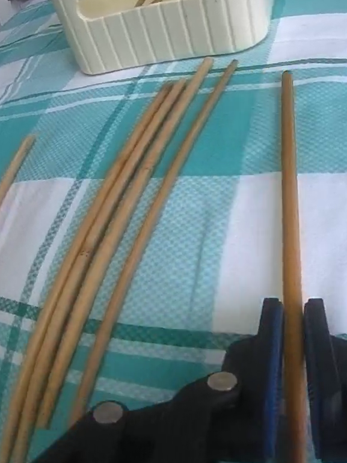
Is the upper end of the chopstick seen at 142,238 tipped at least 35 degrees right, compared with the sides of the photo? no
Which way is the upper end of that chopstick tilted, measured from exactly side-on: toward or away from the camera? away from the camera
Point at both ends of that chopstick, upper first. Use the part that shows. 235,59 and 74,426
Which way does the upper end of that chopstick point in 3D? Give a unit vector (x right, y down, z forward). x=0.35, y=-0.83, z=0.44
